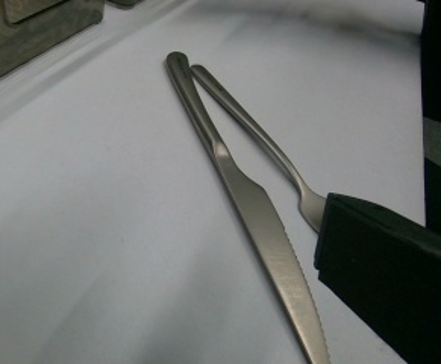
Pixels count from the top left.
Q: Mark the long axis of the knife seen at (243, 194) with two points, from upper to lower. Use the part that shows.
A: (167, 55) and (332, 360)
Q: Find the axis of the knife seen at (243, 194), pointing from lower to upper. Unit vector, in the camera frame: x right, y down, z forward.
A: [-0.38, -0.78, 0.49]
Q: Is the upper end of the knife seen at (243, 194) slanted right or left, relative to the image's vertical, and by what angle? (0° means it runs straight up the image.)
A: 28 degrees left
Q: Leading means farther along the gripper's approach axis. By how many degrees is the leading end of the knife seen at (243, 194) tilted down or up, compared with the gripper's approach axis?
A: 36 degrees up
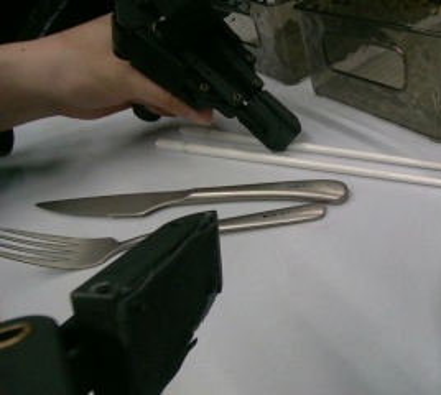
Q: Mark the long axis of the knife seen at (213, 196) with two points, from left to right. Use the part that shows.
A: (37, 211) and (347, 185)
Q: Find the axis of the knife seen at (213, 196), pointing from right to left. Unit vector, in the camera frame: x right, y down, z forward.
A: [-0.89, 0.08, 0.45]
